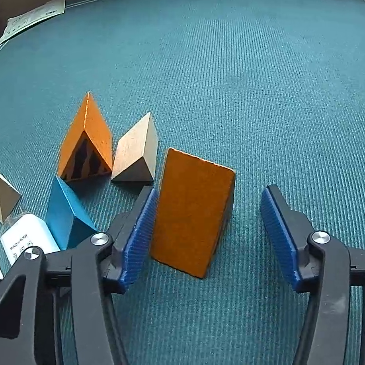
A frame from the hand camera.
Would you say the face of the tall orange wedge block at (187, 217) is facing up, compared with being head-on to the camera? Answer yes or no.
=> No.
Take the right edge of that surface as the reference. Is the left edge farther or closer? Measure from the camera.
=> Farther.
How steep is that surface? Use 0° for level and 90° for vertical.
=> 39 degrees.
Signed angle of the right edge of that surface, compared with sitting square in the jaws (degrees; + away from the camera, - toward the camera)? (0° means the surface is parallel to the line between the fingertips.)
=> -13
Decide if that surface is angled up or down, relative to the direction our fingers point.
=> Up.
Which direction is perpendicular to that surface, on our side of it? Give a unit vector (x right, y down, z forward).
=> x=-0.34, y=0.19, z=-0.92
